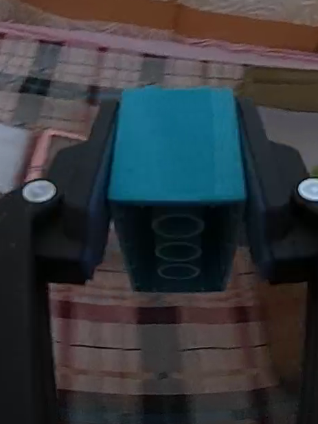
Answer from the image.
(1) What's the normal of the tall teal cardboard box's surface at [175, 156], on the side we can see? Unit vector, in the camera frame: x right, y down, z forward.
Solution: [-0.07, -0.50, -0.86]
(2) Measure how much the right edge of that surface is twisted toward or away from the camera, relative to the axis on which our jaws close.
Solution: 3 degrees toward the camera.
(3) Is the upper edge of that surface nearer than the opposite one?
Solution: No.
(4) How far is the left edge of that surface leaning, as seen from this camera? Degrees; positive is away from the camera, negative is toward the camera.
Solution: 3
